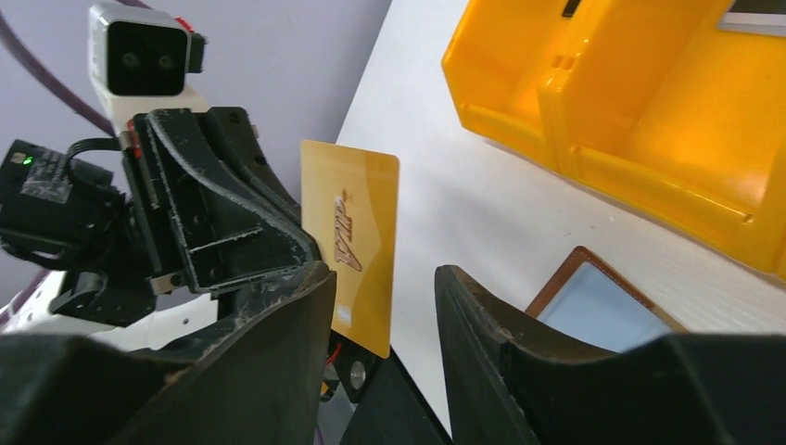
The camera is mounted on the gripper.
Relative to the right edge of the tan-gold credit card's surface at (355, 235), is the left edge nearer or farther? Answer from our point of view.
farther
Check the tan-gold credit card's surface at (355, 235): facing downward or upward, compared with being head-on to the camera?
down
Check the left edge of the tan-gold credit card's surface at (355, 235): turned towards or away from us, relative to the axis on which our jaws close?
away
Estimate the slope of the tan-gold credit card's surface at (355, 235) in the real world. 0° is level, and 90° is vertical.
31 deg
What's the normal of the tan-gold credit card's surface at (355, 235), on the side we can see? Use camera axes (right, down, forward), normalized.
(-0.61, 0.22, -0.77)
